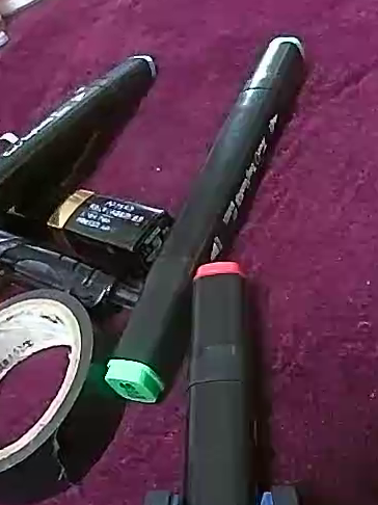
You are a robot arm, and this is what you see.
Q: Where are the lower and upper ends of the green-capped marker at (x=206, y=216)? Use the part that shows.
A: (x=123, y=399) and (x=292, y=37)
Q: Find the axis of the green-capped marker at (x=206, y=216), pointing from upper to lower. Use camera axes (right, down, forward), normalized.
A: [-0.34, 0.74, -0.57]
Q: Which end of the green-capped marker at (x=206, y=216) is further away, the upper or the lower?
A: The upper end.
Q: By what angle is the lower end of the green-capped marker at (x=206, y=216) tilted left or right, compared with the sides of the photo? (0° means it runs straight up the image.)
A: 25 deg left.
